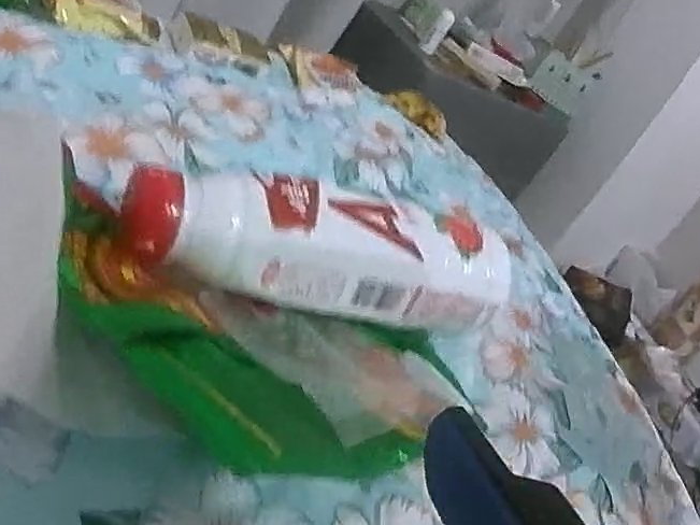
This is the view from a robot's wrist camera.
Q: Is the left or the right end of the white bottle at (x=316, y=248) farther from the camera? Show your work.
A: Ends: left (x=122, y=206); right (x=509, y=291)
Axis, right to left (right, down, forward): x=-0.87, y=-0.19, z=-0.46
Result: The right end.
